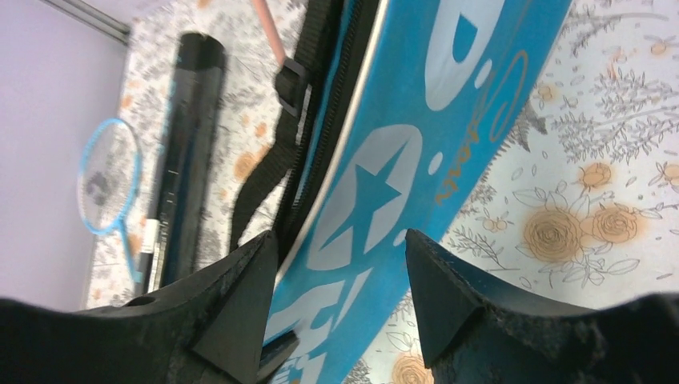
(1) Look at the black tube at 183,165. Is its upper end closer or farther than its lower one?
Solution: farther
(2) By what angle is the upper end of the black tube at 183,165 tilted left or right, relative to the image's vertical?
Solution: 10 degrees right
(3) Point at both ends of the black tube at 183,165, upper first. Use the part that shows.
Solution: 208,36 and 160,295
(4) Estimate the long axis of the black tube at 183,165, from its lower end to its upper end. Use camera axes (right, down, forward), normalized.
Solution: x=0.09, y=-0.98, z=0.19
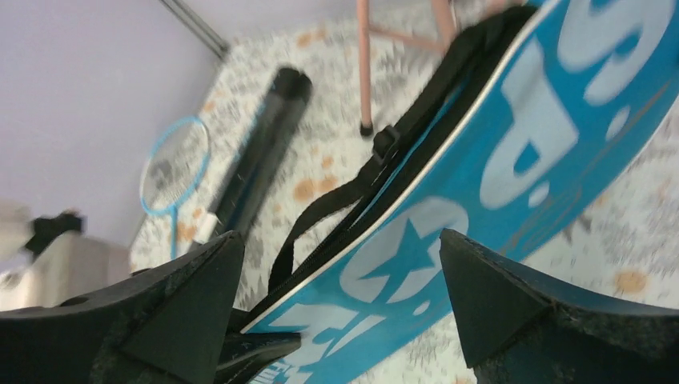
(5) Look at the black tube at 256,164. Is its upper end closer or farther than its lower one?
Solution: farther
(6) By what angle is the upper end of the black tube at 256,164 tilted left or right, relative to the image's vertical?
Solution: 25 degrees right
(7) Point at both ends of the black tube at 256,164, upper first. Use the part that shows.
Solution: 300,71 and 212,258
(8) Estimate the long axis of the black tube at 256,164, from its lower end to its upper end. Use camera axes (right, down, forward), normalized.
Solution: x=0.34, y=-0.89, z=0.29
